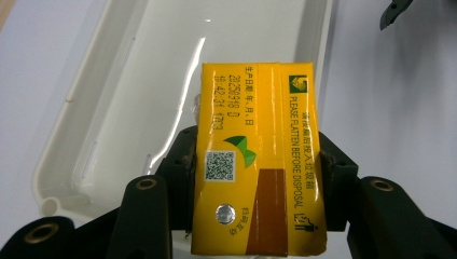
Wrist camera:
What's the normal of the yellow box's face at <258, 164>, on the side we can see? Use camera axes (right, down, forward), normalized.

x=-0.03, y=-0.29, z=-0.96

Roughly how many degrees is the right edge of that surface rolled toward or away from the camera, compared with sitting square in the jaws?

Toward the camera by 2°

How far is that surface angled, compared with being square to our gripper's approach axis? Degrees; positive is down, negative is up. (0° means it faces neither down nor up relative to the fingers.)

-35

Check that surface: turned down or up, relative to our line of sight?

Up

